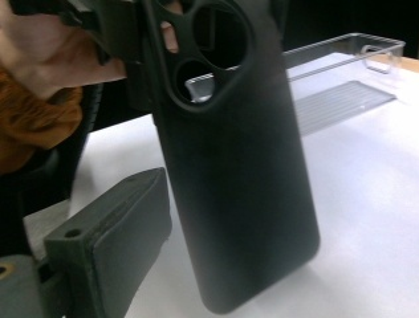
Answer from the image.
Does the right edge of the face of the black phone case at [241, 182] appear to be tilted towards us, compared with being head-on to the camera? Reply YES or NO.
NO

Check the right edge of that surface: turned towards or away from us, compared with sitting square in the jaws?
Away from us.

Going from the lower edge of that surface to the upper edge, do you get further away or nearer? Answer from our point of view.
Nearer.

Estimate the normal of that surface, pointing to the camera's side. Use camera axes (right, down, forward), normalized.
x=0.27, y=0.10, z=-0.96

